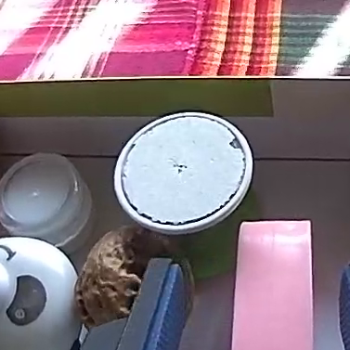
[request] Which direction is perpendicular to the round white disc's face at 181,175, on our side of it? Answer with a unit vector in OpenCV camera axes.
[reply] x=-0.22, y=-0.51, z=-0.83
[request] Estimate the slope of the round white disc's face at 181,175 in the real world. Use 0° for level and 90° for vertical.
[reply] 4°
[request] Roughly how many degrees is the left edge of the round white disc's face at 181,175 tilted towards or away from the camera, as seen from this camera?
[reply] 14° away from the camera
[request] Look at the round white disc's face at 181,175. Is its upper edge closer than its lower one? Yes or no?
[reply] No
